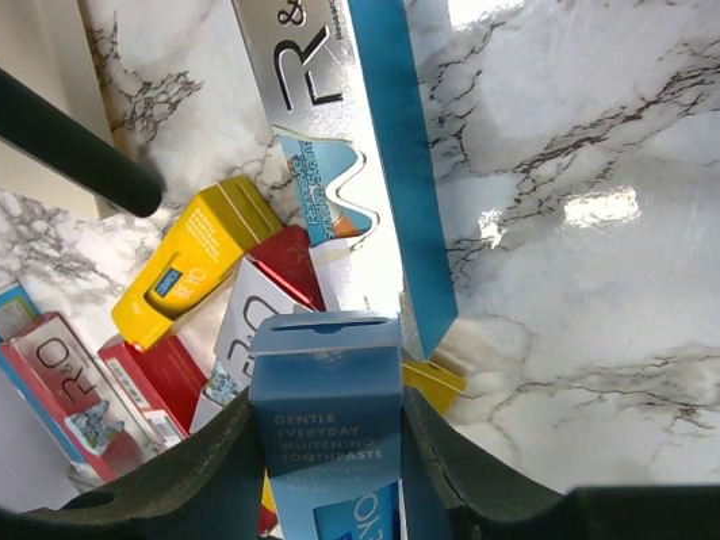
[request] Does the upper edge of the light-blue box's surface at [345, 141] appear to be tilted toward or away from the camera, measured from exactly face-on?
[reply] Toward the camera
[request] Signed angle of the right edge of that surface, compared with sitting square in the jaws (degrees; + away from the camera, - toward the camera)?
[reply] -30
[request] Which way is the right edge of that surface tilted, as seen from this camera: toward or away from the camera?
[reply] Toward the camera
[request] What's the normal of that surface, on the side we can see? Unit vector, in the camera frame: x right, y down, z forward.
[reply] [-0.49, 0.44, -0.75]
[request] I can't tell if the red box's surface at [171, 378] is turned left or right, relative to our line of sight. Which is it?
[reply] Right
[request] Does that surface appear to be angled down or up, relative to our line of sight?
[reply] Up
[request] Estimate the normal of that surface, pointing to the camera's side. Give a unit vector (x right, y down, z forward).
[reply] [0.74, -0.26, -0.62]
